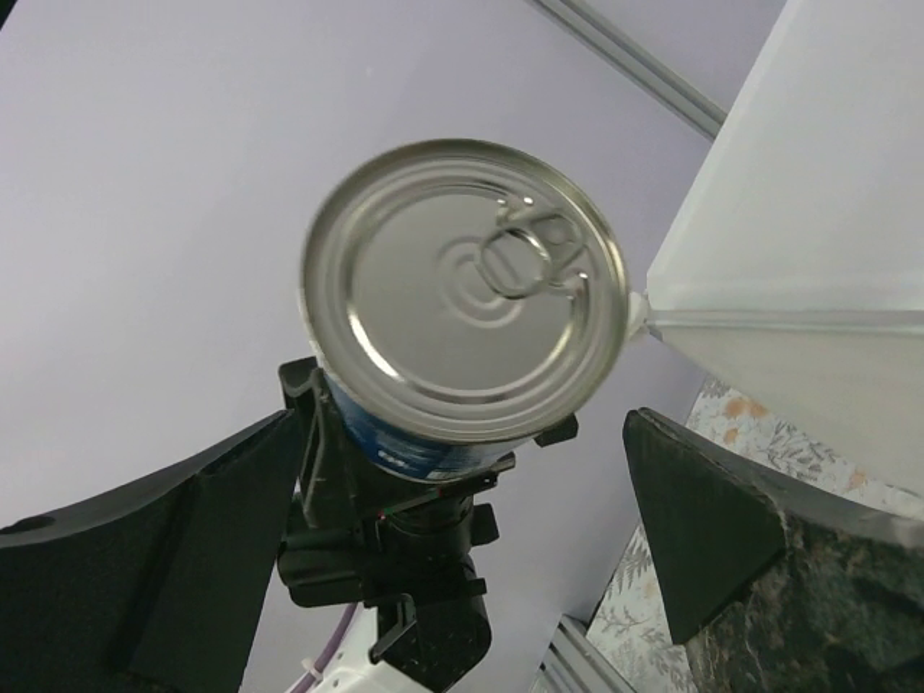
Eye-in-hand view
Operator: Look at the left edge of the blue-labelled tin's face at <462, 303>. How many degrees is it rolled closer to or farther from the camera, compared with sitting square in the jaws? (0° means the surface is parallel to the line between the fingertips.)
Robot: closer by 7°
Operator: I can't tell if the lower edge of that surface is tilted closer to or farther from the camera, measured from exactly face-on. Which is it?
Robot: closer
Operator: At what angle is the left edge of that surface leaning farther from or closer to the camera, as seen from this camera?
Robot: closer by 6°
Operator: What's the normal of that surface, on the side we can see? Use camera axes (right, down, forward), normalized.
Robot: x=0.10, y=-0.32, z=-0.94
